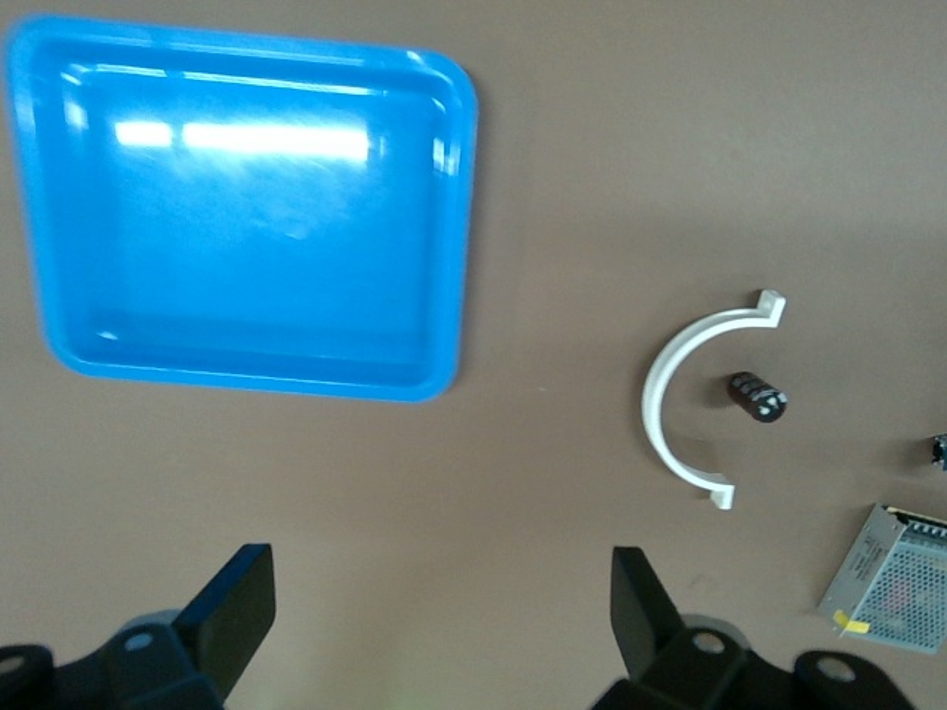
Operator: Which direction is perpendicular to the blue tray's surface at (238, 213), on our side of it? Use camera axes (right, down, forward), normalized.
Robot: (0.00, 0.29, -0.96)
